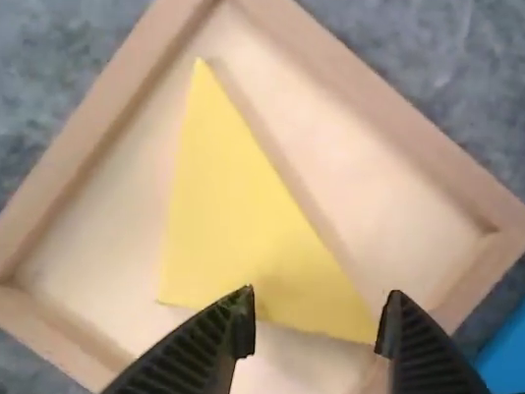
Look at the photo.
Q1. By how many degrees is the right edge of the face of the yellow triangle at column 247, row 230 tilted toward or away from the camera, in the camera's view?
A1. 6 degrees toward the camera

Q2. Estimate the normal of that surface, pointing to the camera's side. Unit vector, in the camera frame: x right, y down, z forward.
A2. [-0.07, 0.04, -1.00]

